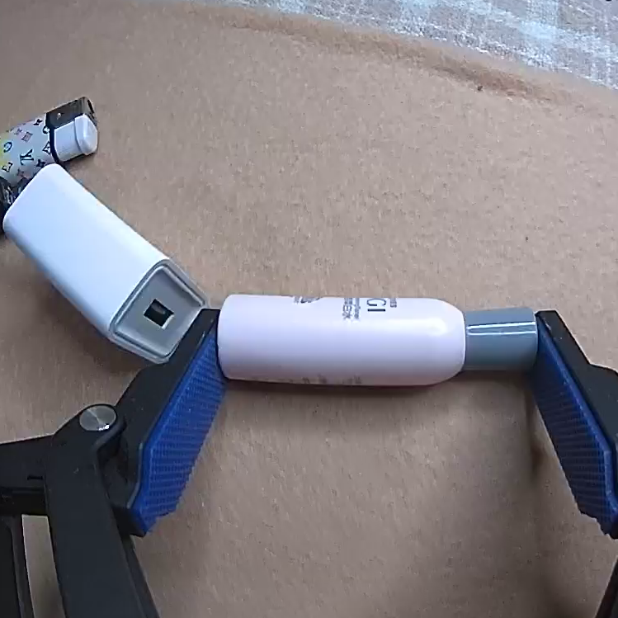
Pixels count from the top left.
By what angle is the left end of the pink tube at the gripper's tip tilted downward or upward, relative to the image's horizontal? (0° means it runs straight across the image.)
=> Upward by 3 degrees
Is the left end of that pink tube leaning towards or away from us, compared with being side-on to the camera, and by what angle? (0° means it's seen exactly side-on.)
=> Away from us by 4 degrees
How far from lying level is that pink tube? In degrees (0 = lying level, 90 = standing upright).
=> 1 degree
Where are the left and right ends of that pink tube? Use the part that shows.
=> [217, 334] and [467, 346]
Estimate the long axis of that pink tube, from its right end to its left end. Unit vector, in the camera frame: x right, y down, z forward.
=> x=-0.99, y=-0.05, z=0.13
